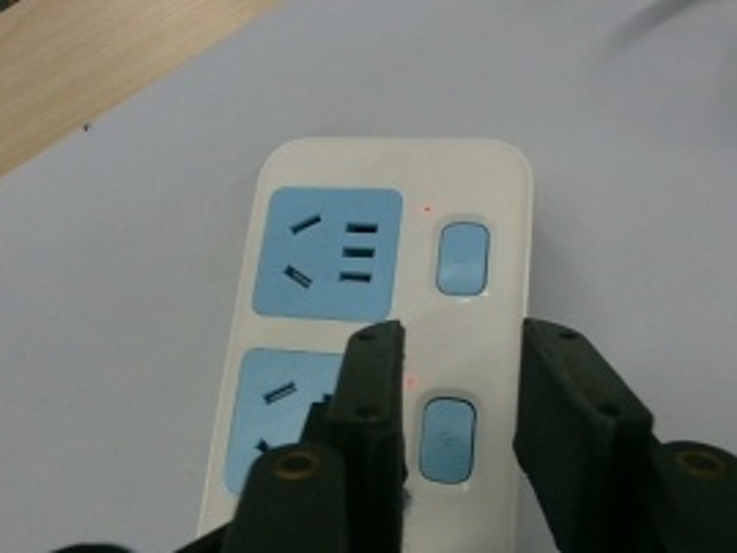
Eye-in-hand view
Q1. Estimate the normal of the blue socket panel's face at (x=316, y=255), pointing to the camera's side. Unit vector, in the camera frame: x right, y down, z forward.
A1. (-0.22, -0.35, -0.91)

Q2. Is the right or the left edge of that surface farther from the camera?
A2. Left.

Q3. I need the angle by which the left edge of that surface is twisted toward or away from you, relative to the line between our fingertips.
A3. Away by 8 degrees.

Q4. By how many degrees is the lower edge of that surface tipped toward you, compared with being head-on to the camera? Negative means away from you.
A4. 23

